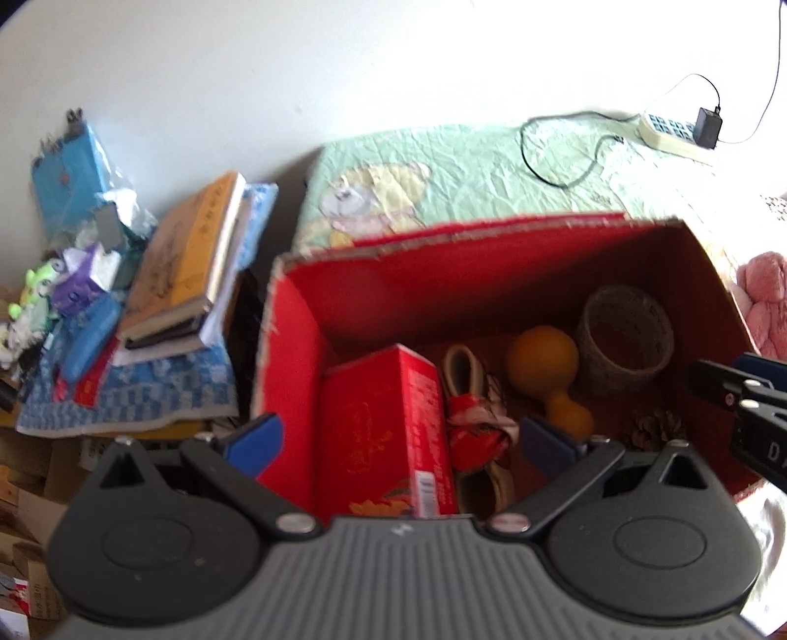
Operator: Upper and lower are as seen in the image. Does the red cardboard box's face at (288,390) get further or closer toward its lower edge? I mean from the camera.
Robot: closer
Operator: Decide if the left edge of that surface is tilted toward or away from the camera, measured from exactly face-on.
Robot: toward
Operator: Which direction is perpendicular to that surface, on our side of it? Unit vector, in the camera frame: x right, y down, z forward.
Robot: [0.99, -0.12, -0.10]
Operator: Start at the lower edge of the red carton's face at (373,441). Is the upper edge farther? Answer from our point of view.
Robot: yes
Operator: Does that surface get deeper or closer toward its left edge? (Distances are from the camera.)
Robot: deeper
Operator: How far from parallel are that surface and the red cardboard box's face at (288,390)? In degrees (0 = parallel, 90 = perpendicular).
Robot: 62°
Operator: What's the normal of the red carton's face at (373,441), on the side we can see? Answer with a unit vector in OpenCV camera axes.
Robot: [-0.60, -0.42, -0.68]
